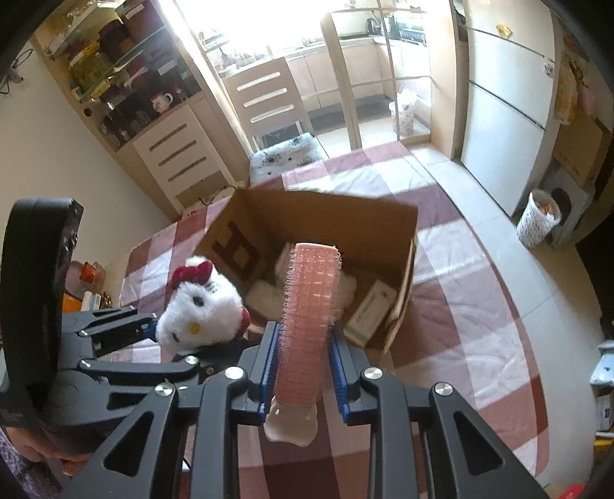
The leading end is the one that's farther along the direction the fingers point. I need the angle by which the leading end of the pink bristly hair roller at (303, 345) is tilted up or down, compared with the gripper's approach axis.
up by 68 deg
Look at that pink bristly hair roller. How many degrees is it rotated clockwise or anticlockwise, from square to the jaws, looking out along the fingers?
clockwise by 8 deg
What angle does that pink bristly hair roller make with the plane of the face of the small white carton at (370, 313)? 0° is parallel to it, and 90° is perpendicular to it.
19 deg
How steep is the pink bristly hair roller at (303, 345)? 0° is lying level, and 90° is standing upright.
19 deg
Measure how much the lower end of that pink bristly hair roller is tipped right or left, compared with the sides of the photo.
left by 8 deg
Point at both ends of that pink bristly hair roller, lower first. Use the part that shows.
(289, 445) and (316, 243)
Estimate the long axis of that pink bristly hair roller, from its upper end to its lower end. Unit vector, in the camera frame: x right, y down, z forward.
(-0.12, 0.97, -0.19)
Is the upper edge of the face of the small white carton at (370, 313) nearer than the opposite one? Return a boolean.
false
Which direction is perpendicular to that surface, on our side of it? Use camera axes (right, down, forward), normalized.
(-0.27, -0.53, -0.80)
